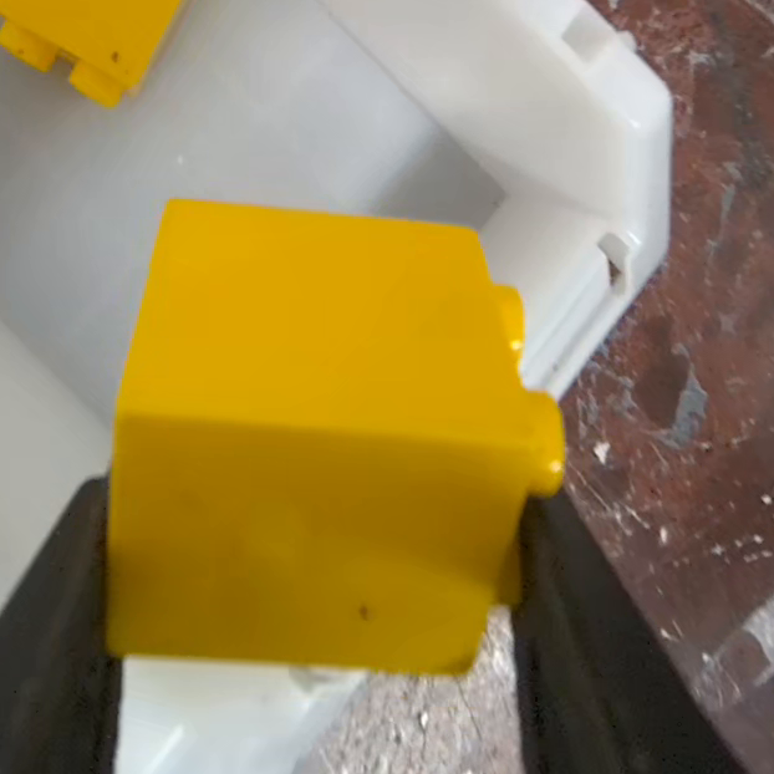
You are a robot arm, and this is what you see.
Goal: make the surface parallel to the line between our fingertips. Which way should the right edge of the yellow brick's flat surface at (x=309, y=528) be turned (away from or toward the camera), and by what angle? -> turn it 3 deg toward the camera
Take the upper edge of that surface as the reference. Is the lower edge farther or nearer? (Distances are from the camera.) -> farther
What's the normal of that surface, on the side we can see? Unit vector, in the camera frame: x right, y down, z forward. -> [0.12, 0.65, -0.75]
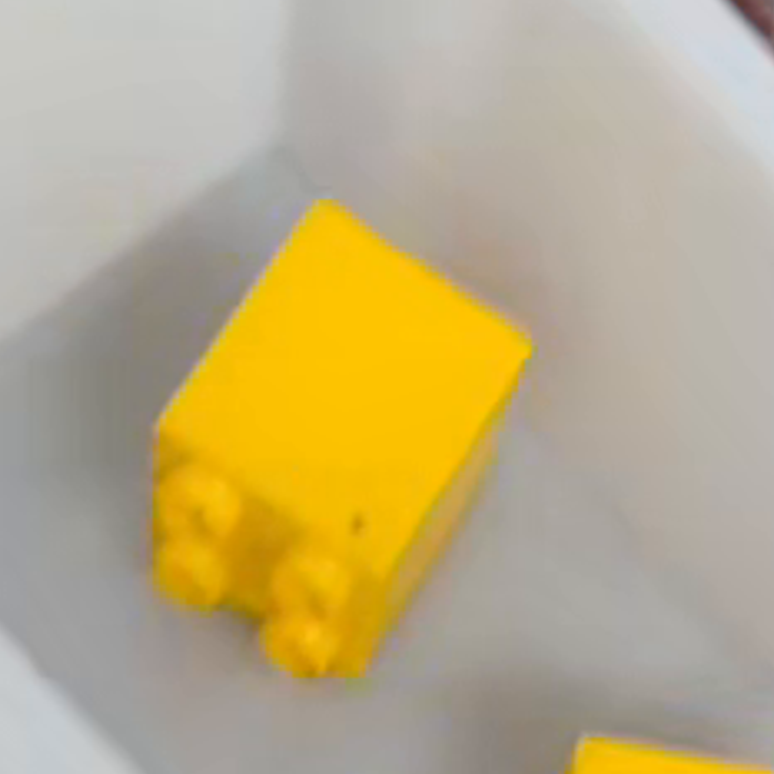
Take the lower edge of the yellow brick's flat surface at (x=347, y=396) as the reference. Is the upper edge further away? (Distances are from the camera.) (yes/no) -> yes
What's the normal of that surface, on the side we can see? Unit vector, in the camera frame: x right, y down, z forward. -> [0.14, -0.49, -0.86]
